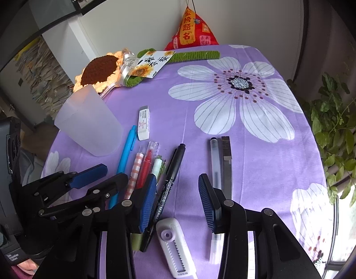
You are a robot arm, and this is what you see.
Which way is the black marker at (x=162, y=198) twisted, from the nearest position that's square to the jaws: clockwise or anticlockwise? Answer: clockwise
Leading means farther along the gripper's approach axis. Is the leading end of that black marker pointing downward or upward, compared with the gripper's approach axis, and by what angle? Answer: up by 50°
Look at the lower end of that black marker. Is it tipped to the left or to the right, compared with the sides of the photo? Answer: left
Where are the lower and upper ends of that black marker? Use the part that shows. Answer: (x=141, y=251) and (x=183, y=143)
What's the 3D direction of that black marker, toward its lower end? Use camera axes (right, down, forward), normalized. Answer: (-0.33, 0.85, -0.42)
